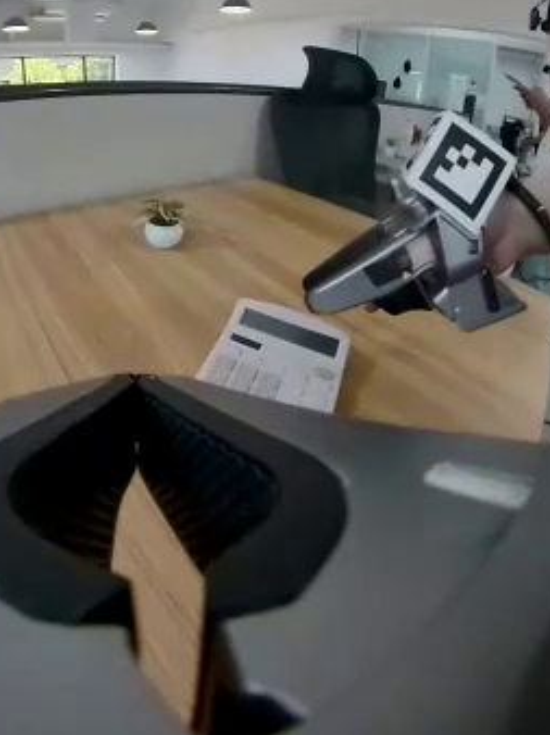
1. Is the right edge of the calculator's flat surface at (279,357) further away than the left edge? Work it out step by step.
Normal (right, down, forward): [0.21, -0.52, -0.83]
Result: yes
